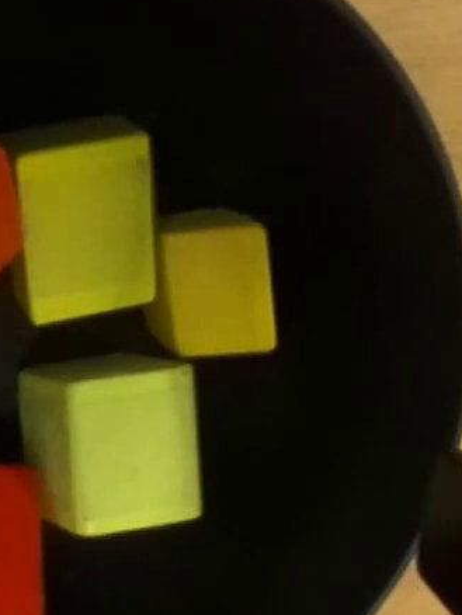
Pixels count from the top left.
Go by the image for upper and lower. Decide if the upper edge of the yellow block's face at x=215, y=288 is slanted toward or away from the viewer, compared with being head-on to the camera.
Toward.

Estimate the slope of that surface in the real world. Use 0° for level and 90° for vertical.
16 degrees.

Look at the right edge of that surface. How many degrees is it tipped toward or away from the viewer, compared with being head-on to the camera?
Away by 5 degrees.

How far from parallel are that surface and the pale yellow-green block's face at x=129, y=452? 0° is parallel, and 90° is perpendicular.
19 degrees.

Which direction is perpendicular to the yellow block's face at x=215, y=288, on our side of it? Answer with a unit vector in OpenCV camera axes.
(0.09, 0.29, -0.95)

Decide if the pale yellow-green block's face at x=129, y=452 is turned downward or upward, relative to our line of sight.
Down.

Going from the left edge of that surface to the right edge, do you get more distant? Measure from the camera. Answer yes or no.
Yes.

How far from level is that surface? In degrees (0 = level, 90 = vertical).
7 degrees.

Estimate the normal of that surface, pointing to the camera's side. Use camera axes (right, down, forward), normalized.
(0.38, 0.14, -0.92)

